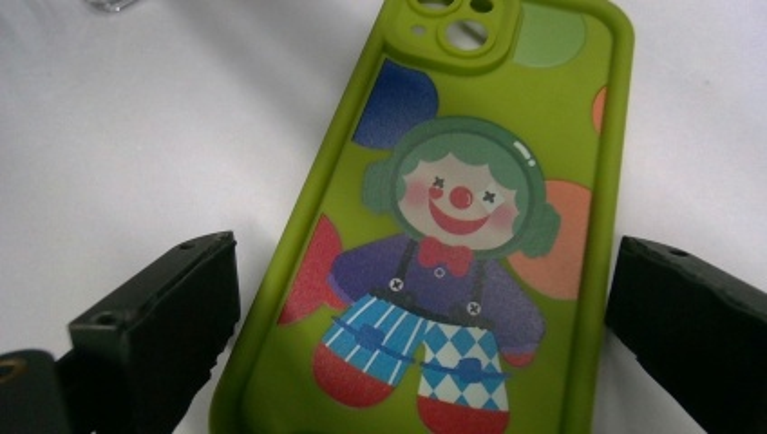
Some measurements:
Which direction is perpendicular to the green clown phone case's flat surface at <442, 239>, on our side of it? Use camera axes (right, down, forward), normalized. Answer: [-0.01, -0.36, -0.93]
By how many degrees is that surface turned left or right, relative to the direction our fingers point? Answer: 1 deg left
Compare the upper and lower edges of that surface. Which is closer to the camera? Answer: the lower edge
